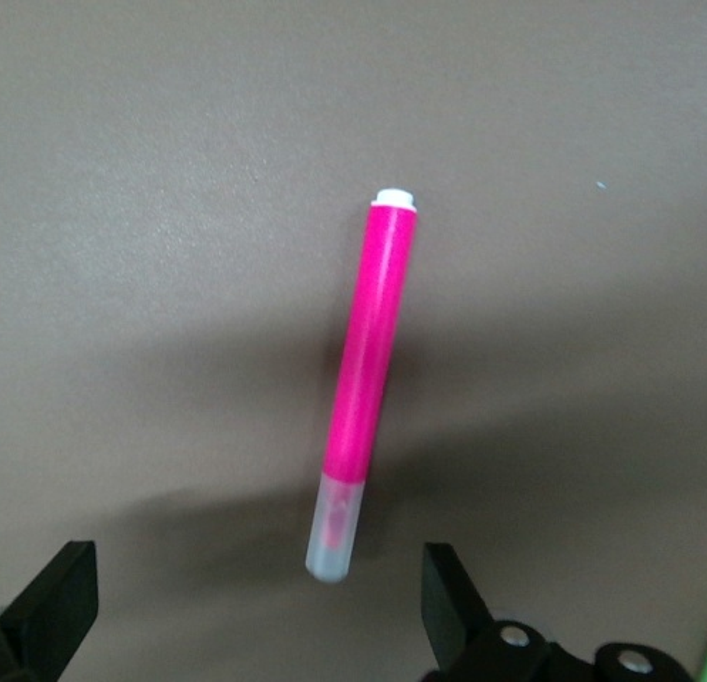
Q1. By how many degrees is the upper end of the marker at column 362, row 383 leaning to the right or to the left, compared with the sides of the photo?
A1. Right by 11°.

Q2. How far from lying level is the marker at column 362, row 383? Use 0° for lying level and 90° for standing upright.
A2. 2°.

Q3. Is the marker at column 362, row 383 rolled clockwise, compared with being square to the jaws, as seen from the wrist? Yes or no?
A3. Yes.

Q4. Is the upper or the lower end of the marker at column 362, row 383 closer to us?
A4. Upper.

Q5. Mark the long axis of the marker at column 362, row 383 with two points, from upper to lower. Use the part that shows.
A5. column 398, row 189 and column 324, row 582

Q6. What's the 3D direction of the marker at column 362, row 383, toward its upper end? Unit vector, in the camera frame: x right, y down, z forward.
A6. x=0.18, y=-0.97, z=-0.14

